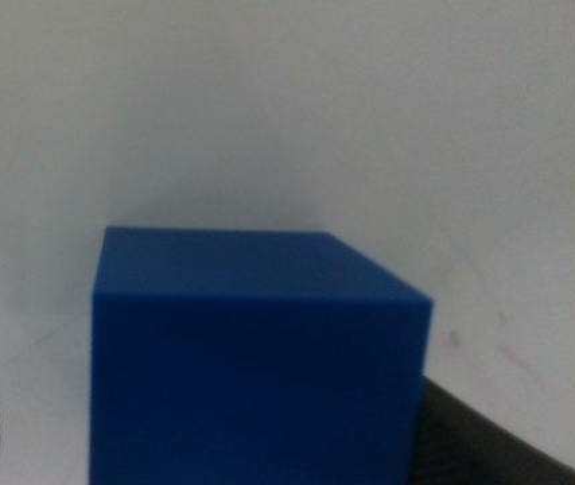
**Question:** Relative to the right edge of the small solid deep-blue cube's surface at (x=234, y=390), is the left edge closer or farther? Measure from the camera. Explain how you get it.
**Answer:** Normal (right, down, forward): (0.25, 0.17, -0.95)
Result: closer

